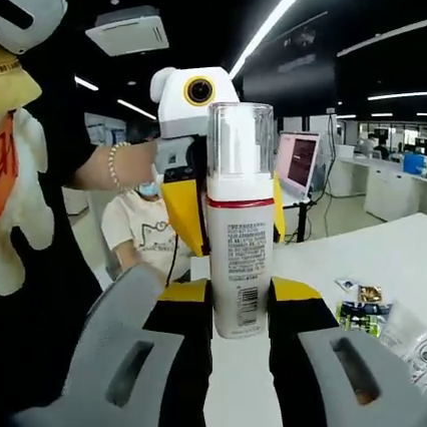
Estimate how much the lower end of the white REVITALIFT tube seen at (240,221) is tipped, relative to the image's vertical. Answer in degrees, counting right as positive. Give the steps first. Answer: Ends: lower (239,337); upper (241,103)
Result: -1
